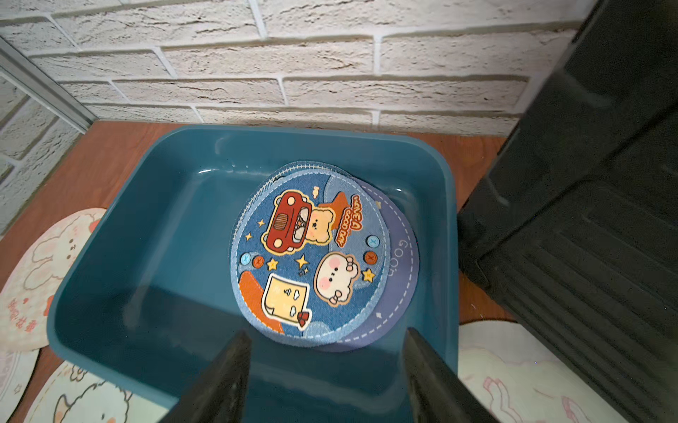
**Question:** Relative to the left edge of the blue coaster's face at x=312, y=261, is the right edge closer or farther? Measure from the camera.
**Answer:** Closer

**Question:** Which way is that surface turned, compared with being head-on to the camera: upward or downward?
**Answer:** Up

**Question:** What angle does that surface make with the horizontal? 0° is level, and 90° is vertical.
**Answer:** 2°

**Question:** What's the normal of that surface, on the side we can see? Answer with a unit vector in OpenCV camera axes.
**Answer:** x=-0.10, y=-0.42, z=-0.90

